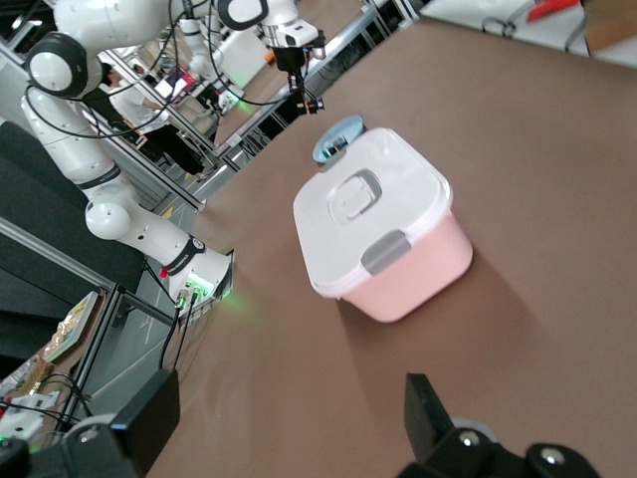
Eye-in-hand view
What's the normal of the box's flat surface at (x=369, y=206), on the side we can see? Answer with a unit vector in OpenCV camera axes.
x=-0.63, y=-0.58, z=-0.52
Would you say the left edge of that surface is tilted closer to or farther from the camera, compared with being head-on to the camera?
Farther from the camera
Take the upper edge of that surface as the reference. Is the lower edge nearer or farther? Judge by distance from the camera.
Nearer
